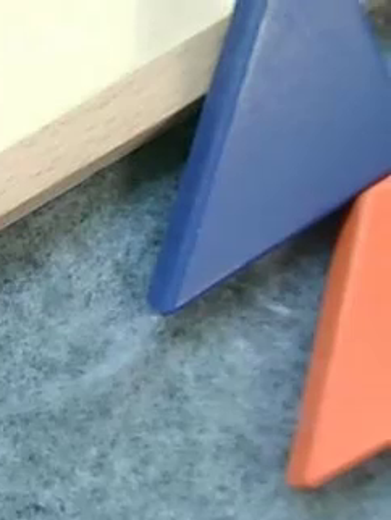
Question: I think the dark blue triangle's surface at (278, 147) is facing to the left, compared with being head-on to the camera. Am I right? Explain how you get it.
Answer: Normal (right, down, forward): [0.34, 0.03, -0.94]
Result: no

